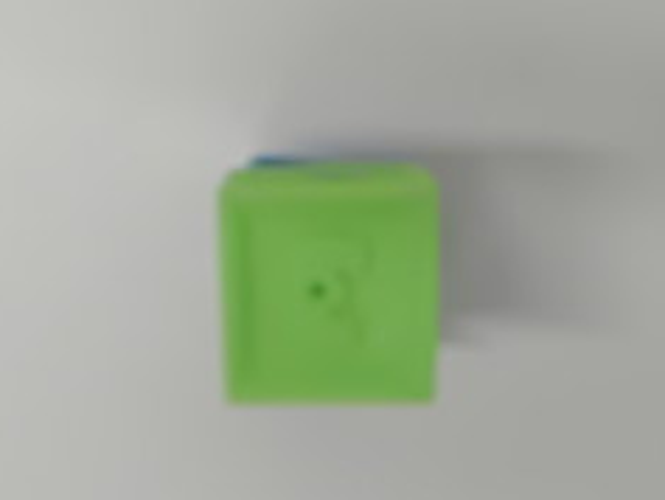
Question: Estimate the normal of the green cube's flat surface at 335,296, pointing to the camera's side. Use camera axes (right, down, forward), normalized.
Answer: (0.01, 0.14, -0.99)

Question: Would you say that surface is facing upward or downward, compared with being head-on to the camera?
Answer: downward

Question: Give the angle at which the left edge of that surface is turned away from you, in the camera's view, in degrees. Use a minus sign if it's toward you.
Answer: -1

